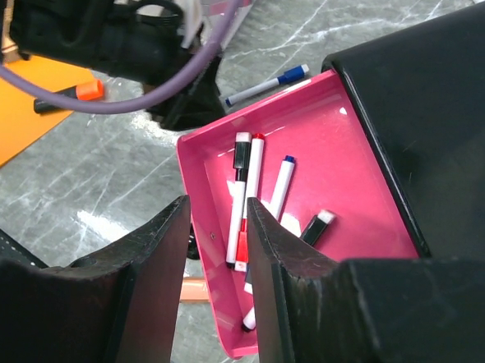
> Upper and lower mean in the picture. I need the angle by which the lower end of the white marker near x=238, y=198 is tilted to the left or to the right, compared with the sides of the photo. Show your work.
Ends: lower x=230, y=268; upper x=245, y=132
Result: 7° left
